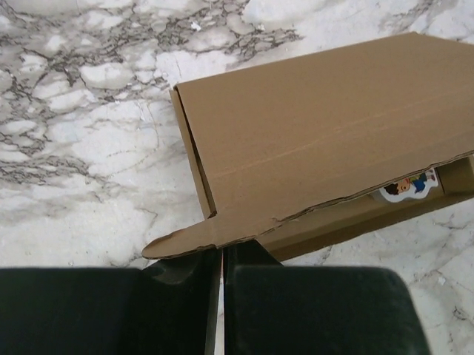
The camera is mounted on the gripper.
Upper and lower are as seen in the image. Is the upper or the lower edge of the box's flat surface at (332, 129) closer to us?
the lower edge

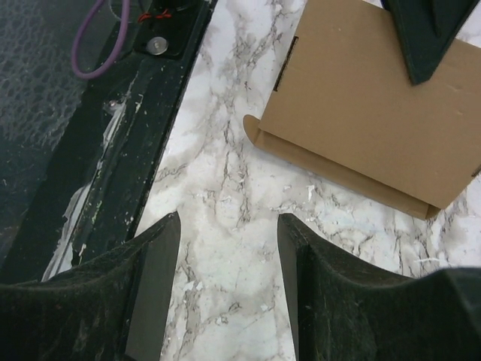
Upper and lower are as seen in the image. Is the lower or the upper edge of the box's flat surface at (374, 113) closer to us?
the upper edge

